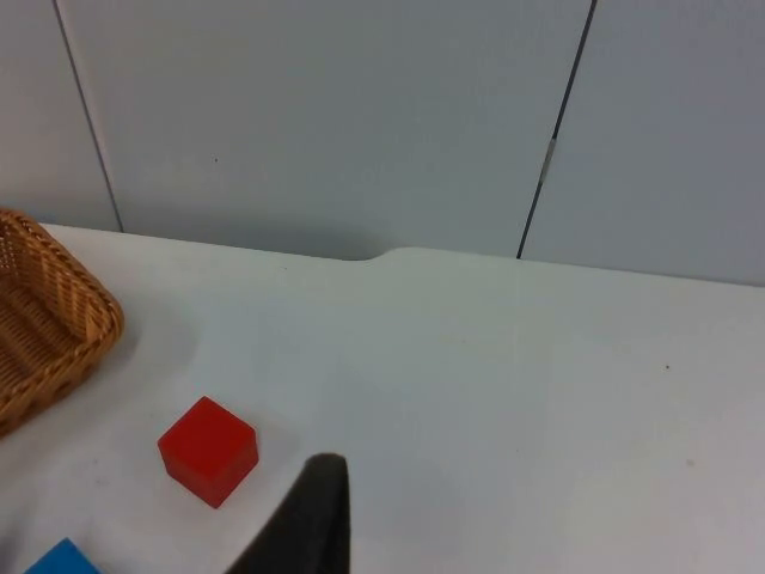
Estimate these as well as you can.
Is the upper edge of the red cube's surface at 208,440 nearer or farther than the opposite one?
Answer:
Farther
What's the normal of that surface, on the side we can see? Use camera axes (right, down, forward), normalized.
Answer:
(0.06, -0.67, -0.74)
